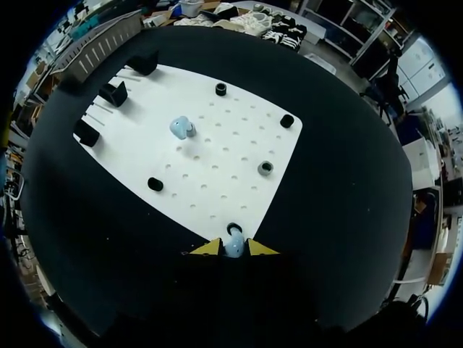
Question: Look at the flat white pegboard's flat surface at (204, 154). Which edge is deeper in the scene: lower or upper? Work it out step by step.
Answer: Normal (right, down, forward): (0.07, -0.21, -0.98)
Result: upper

